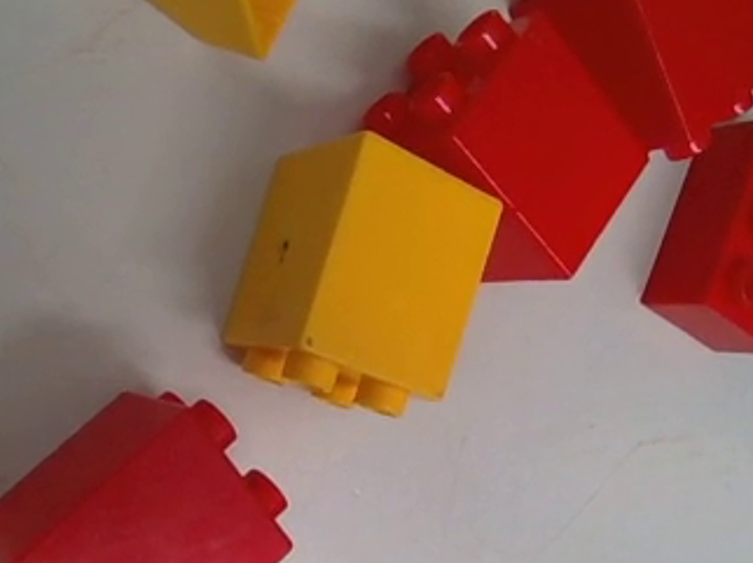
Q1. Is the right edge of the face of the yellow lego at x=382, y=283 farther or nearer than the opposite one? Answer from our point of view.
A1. farther

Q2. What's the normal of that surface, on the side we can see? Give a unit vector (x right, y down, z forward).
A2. [0.54, -0.01, -0.84]

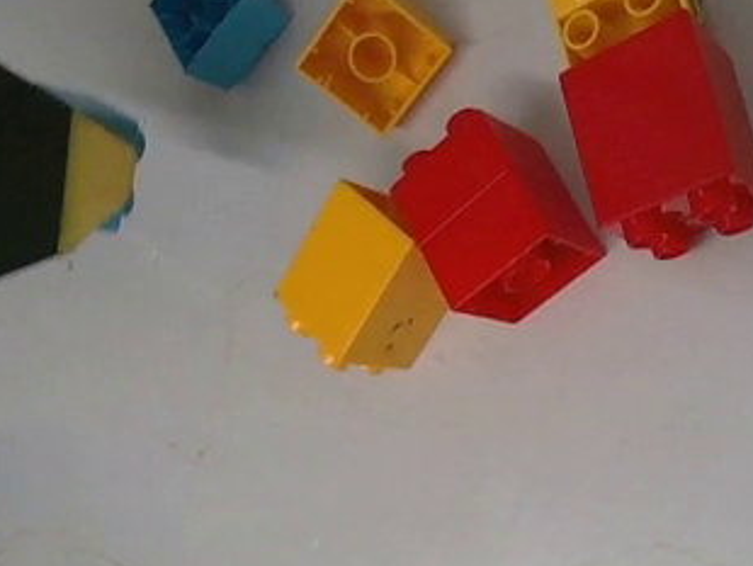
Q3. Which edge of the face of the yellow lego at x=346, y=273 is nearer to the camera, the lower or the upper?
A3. lower

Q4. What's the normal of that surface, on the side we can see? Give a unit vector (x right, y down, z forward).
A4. [-0.62, -0.13, -0.78]

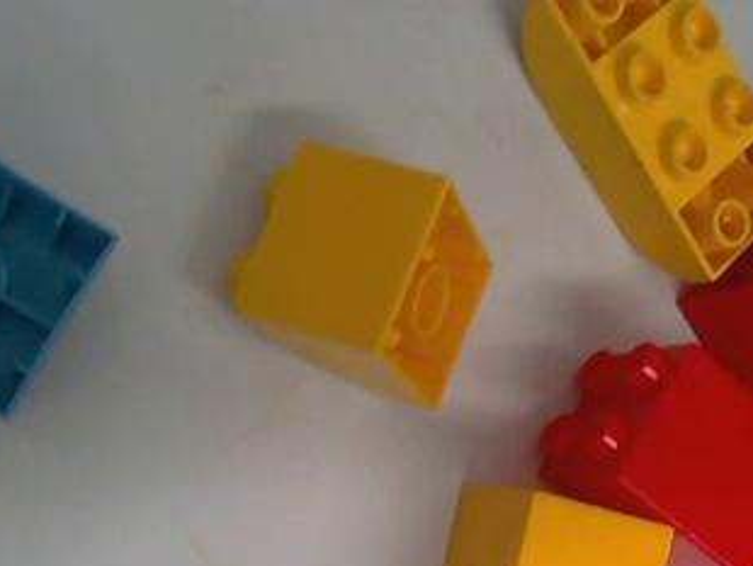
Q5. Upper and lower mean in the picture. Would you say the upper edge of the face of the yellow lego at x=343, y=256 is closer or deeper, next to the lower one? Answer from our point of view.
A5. deeper

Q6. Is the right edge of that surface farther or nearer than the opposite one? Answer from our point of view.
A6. nearer

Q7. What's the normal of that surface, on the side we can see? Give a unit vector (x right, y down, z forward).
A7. [-0.35, -0.40, -0.85]

